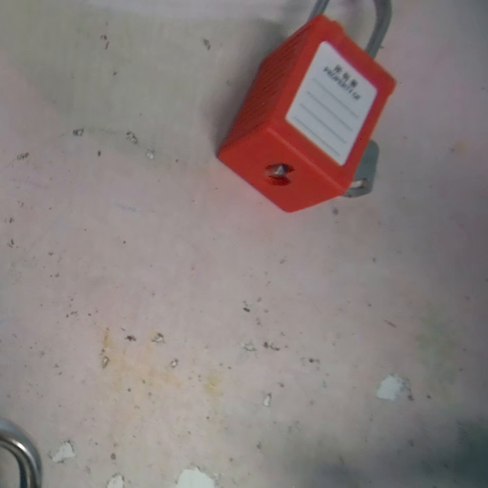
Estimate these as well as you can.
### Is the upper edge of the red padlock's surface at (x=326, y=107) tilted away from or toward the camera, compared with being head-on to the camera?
away

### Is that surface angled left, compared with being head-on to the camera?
nope

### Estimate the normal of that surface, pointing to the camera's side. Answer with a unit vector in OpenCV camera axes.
[0.71, -0.18, -0.68]

